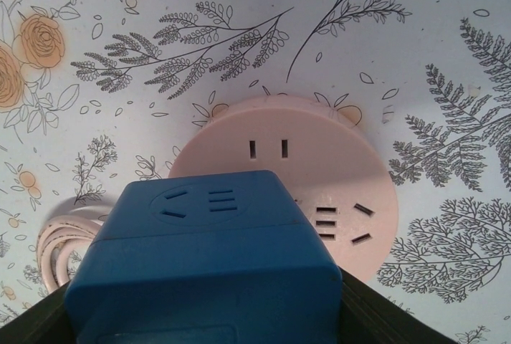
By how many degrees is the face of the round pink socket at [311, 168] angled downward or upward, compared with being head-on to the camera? down by 20°
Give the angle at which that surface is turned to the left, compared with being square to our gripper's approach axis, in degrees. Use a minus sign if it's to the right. 14
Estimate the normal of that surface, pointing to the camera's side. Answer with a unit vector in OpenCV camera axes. (-0.13, 0.35, -0.93)
